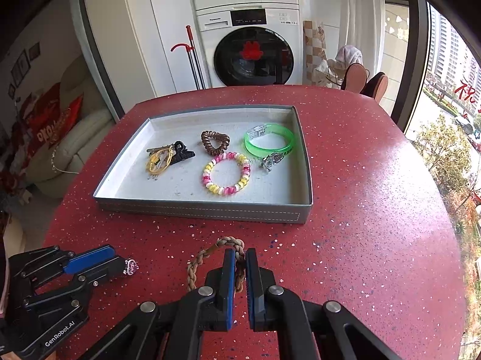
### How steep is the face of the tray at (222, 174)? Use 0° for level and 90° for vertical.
1°

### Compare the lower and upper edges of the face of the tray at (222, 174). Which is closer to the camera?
Lower

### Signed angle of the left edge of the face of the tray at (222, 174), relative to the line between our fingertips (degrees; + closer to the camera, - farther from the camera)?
-7

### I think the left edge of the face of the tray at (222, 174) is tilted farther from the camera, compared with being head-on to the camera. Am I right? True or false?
True

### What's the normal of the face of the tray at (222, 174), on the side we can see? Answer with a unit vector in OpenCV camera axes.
[-0.12, -0.66, -0.74]

